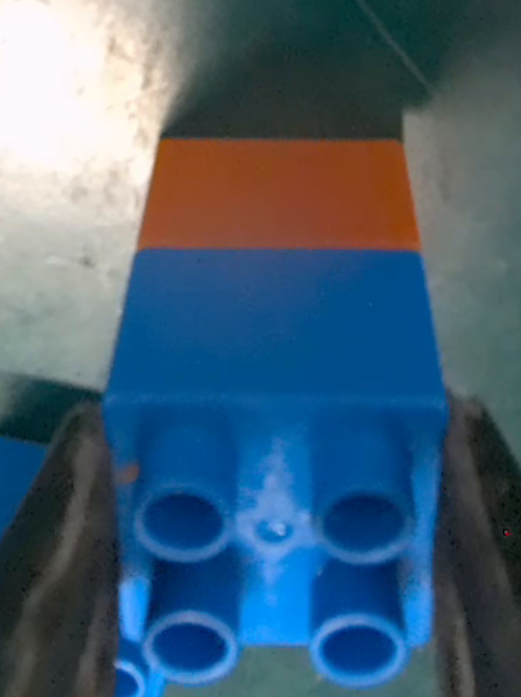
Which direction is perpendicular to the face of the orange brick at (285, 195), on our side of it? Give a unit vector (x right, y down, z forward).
[0.01, -0.68, -0.73]

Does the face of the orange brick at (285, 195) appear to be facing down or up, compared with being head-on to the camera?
up

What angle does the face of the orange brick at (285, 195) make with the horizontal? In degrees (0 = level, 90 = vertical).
88°

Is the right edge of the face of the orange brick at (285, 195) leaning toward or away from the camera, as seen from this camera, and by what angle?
2° away

